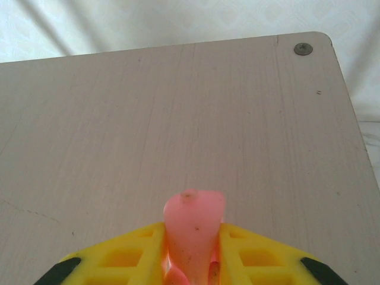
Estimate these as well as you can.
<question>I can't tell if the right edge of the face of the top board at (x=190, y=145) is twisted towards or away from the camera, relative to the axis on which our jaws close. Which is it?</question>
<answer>Towards.</answer>
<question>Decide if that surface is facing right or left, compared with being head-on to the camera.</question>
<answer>Left.</answer>
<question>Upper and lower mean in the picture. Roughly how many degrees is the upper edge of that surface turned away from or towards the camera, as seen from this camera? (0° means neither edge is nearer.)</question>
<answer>Away by 31°.</answer>
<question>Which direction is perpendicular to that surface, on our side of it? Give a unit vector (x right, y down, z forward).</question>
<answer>x=-0.18, y=-0.51, z=-0.84</answer>
